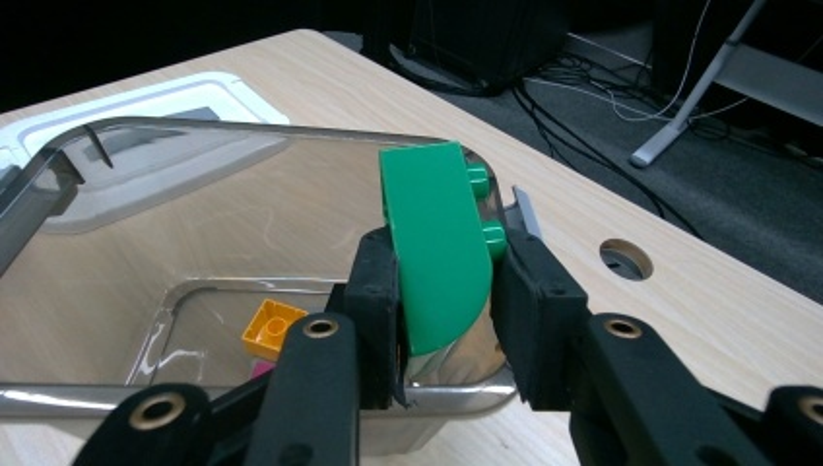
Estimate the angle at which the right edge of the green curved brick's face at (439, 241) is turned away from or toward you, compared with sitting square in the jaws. away by 2 deg
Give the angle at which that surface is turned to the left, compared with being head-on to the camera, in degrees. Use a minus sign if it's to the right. -6
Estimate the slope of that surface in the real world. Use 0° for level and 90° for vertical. 23 deg
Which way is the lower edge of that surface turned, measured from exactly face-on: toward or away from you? toward
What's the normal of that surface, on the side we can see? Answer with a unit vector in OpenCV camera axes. (0.04, -0.34, -0.94)
